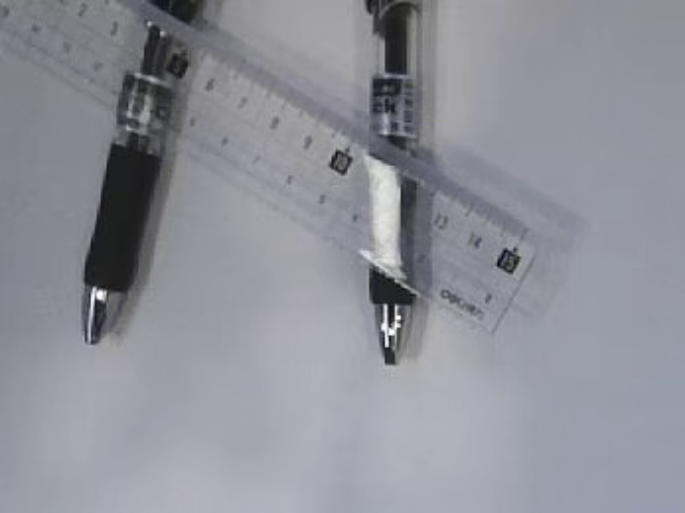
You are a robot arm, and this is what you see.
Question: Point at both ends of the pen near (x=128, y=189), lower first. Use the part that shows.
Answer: (x=93, y=345) and (x=165, y=29)

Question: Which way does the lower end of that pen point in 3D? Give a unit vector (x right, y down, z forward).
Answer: x=-0.27, y=0.96, z=0.05

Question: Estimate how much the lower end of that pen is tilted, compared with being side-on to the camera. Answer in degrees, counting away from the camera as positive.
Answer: 3

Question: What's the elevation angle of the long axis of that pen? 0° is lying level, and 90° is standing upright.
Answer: 0 degrees.

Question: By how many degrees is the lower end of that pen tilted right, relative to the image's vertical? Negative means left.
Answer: -13

